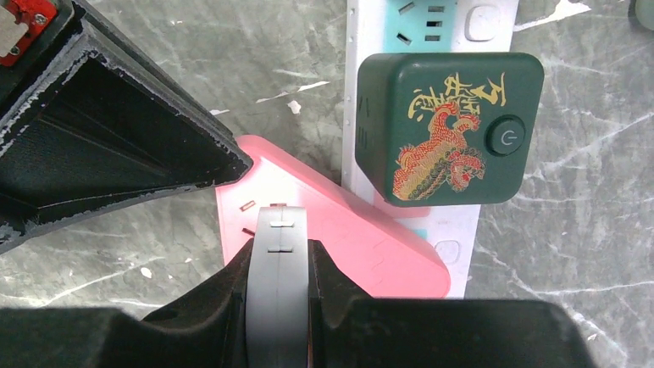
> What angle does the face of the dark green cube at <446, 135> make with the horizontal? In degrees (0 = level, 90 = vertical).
15°
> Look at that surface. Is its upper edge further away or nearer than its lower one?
nearer
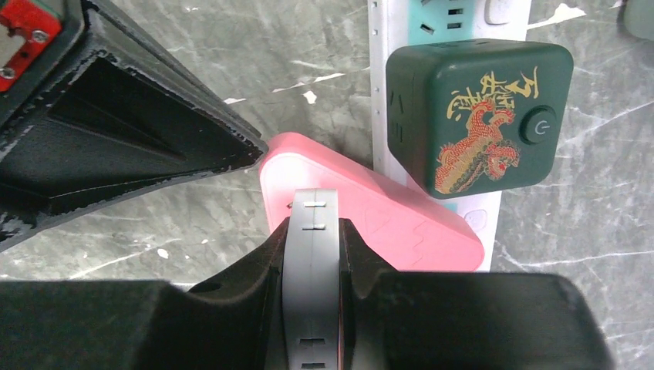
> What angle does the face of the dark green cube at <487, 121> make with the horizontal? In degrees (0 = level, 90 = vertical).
8°
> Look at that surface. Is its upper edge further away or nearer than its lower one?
nearer
